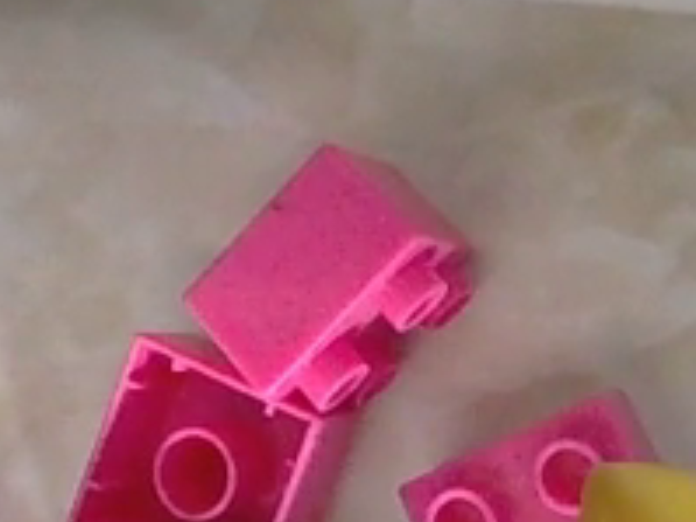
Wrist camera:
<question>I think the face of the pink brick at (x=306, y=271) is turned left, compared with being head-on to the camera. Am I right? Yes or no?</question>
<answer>yes</answer>
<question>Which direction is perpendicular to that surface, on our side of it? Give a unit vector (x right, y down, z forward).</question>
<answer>(-0.30, -0.01, -0.95)</answer>
